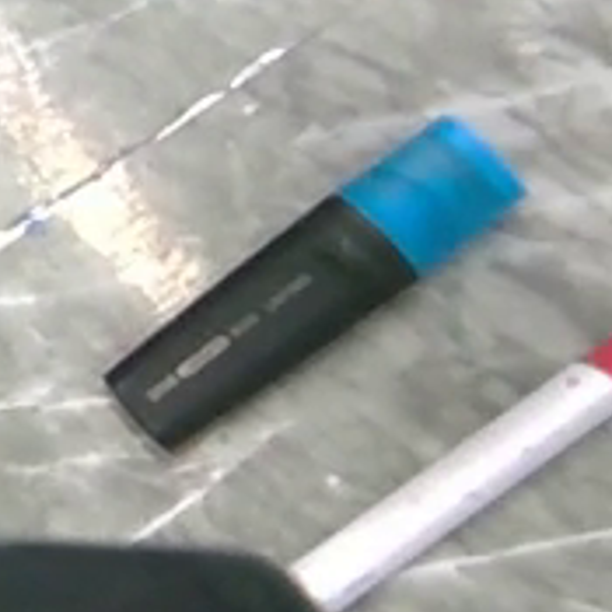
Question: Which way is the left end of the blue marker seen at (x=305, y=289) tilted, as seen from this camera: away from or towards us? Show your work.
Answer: Ends: left (x=135, y=419); right (x=490, y=147)
Axis, right to left (right, down, forward): [-0.74, 0.65, -0.17]
Result: Towards us

